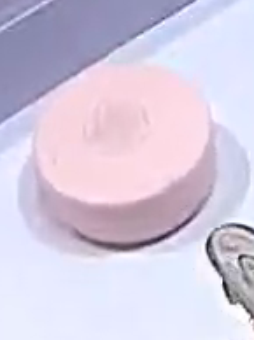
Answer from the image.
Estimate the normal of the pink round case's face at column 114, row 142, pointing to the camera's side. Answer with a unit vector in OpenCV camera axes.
x=-0.16, y=-0.59, z=-0.79
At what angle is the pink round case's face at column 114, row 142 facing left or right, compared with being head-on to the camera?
Left by 12°
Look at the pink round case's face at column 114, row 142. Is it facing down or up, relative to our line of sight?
Up
